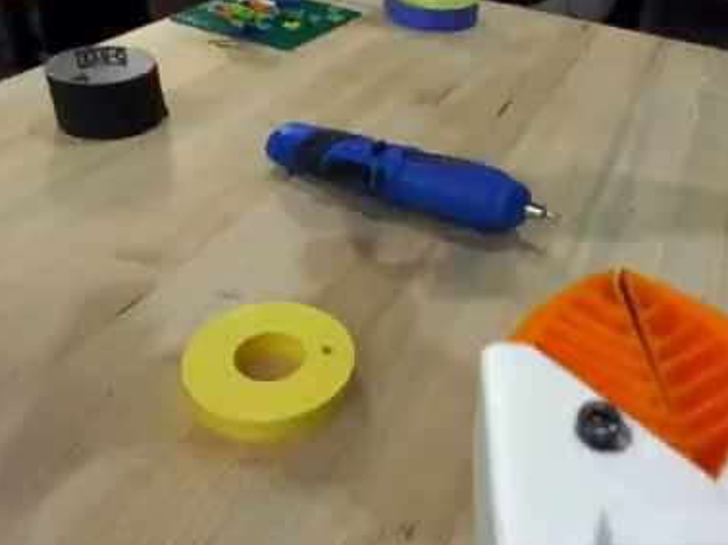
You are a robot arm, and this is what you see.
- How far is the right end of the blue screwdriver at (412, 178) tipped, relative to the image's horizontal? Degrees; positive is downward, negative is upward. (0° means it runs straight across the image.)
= 16
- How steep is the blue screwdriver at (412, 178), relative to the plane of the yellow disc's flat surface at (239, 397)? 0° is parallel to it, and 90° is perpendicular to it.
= 2°
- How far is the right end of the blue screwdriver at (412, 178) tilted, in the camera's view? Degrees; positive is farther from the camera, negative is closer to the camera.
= -23
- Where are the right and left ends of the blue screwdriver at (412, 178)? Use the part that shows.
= (552, 218) and (268, 137)
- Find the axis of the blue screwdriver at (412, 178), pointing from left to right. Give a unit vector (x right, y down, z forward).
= (0.87, 0.29, -0.40)
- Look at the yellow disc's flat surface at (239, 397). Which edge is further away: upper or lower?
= the upper edge
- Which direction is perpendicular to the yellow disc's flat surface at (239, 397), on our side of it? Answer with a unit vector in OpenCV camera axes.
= (0.02, -0.79, -0.61)
